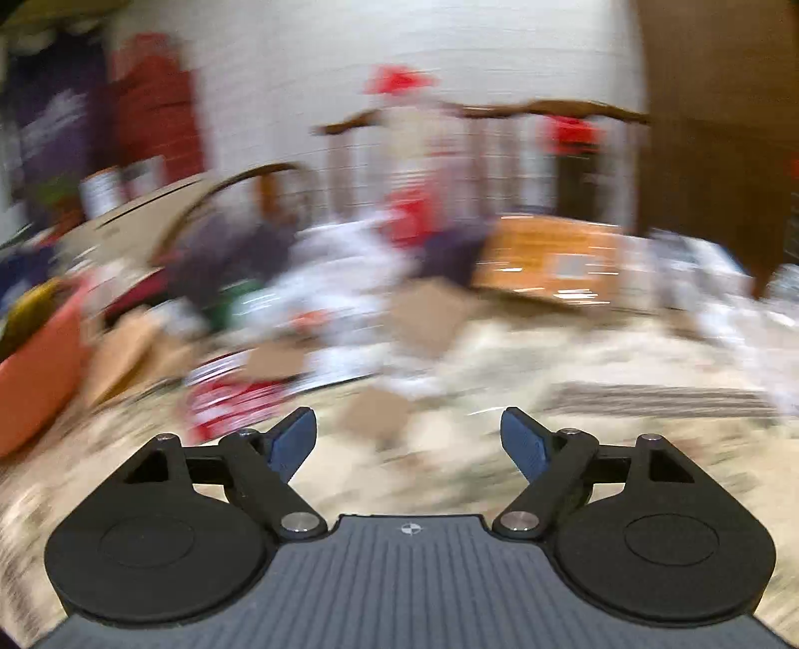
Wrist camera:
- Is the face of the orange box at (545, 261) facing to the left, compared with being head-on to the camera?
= Yes
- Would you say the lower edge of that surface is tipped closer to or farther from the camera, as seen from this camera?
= Closer
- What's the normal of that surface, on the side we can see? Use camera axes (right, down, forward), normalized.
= x=-0.62, y=-0.31, z=-0.72
